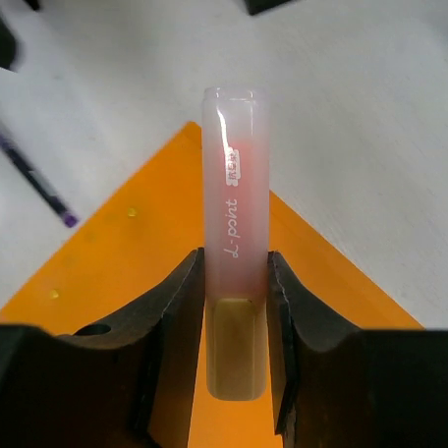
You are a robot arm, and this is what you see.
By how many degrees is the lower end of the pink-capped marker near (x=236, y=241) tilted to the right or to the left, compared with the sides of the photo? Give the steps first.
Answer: Ends: lower (x=234, y=400); upper (x=238, y=88)
Result: 1° left
